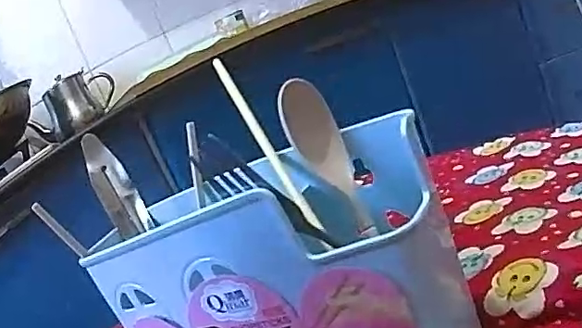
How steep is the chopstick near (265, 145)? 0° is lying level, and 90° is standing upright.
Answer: 45 degrees.
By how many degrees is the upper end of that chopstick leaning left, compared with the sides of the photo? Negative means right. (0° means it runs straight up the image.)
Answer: 31
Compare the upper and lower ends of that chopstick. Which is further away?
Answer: The upper end.
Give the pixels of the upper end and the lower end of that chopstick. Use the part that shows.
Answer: (214, 58) and (318, 233)
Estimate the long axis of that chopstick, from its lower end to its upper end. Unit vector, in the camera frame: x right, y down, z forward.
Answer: x=-0.43, y=-0.69, z=0.58
